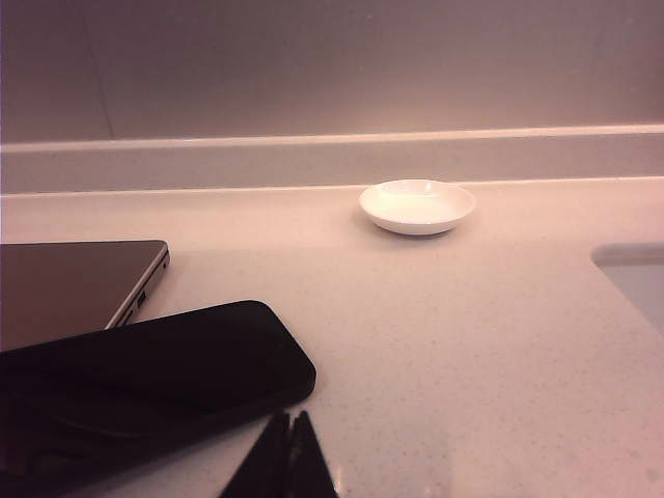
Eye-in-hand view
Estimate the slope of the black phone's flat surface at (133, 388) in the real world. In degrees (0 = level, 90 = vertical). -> 7 degrees
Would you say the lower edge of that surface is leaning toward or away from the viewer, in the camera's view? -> toward
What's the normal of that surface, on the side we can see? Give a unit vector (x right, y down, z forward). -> x=0.09, y=-0.88, z=-0.46
